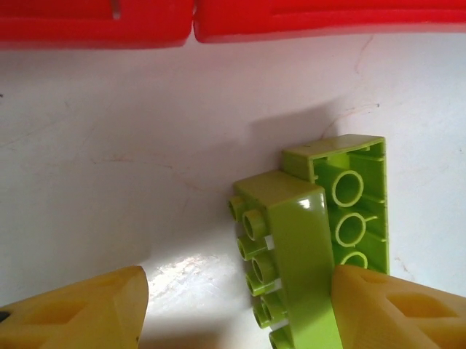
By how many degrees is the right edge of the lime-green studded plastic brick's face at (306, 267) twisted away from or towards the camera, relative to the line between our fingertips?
away from the camera by 18°
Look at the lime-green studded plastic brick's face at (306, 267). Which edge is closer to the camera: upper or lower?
the upper edge
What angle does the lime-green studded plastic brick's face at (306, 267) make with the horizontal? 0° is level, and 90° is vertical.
2°
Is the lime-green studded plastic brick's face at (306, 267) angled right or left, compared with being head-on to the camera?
right
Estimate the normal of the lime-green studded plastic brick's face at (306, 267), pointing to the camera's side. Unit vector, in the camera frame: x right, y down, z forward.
(0.29, 0.18, -0.94)
